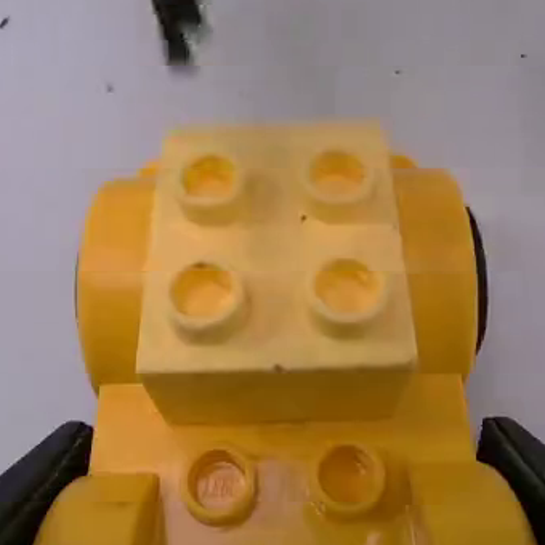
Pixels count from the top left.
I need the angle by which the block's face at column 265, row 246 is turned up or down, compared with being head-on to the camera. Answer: 30 degrees up
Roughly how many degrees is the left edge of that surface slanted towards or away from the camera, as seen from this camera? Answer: 5 degrees away
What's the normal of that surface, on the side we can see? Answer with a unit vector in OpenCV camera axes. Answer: (-0.06, -0.45, -0.89)
